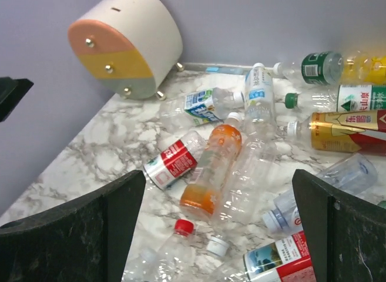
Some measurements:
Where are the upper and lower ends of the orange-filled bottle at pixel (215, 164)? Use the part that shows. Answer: (237, 113) and (192, 216)
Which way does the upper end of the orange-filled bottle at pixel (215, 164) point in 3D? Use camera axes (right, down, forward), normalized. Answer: (0.40, -0.80, 0.46)
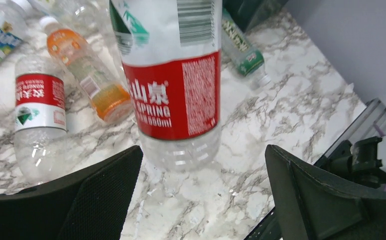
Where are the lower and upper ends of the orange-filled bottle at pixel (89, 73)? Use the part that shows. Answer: (125, 117) and (43, 17)
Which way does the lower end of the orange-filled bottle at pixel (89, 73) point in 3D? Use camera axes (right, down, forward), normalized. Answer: (0.64, 0.76, -0.12)
